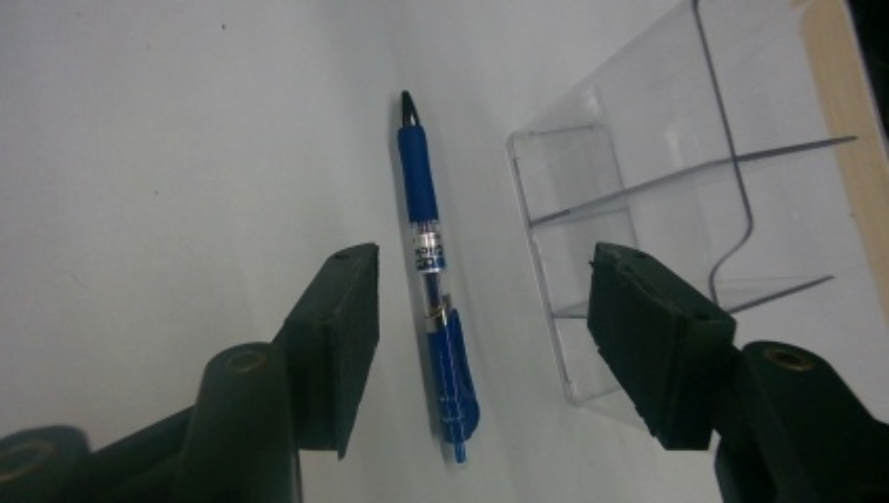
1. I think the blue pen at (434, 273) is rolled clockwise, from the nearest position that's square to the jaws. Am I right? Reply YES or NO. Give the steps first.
Ends: upper (403, 91); lower (466, 461)
Axis, lower to upper (right, down, forward): [-0.17, -0.98, 0.07]
Fingers: [-0.01, -0.31, 0.95]
Result: NO
